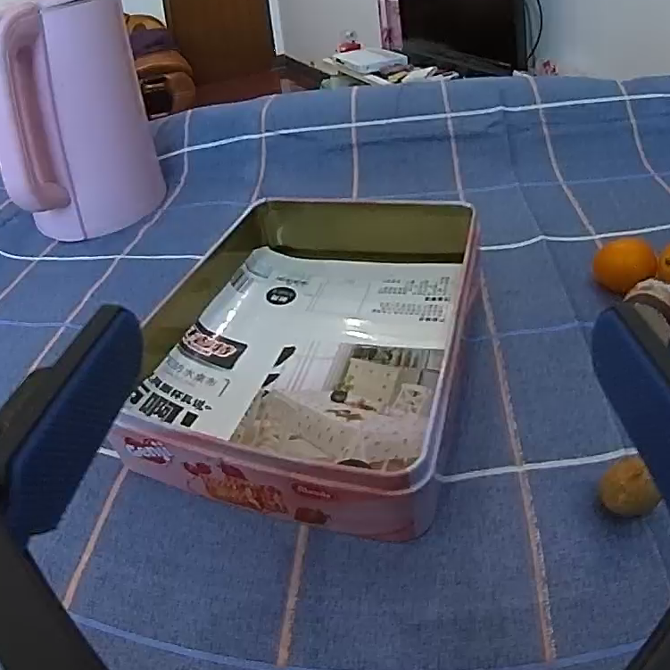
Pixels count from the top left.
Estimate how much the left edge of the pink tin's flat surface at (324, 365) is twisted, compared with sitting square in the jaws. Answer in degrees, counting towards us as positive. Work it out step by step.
Normal (right, down, forward): [-0.11, -0.75, -0.65]
Line between the fingertips: [1.00, 0.01, -0.04]
Result: -5
